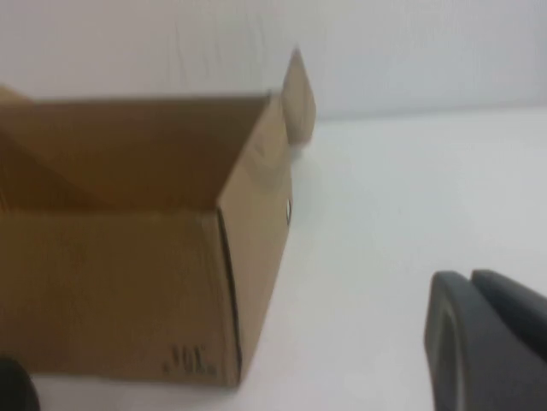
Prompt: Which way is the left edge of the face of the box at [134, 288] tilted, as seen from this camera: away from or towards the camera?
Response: away from the camera

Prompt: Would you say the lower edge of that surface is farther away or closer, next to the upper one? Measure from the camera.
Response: farther away

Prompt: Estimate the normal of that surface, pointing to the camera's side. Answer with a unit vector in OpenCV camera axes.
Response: x=-0.20, y=0.49, z=-0.85

